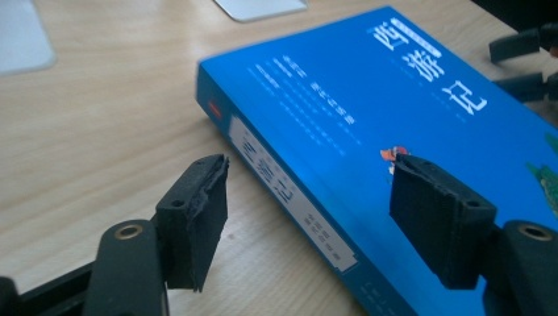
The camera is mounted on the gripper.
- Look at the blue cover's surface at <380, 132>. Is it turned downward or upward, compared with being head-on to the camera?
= up
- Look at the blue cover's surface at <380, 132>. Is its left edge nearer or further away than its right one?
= nearer
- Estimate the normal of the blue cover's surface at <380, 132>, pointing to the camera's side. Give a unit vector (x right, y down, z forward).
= [0.22, -0.54, -0.81]
